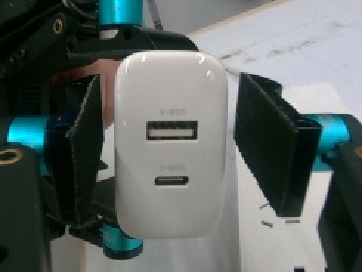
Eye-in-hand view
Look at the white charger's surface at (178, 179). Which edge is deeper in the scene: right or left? Right.
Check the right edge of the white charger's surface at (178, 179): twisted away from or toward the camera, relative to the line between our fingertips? Away.
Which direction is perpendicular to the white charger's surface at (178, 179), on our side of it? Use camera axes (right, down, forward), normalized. x=0.27, y=0.07, z=-0.96
